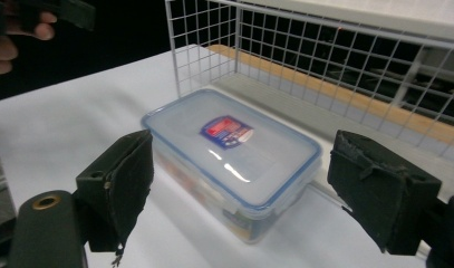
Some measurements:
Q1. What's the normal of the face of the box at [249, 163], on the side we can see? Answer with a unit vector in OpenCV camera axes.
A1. x=0.04, y=-0.76, z=-0.65

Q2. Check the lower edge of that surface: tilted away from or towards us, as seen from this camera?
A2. Towards us.

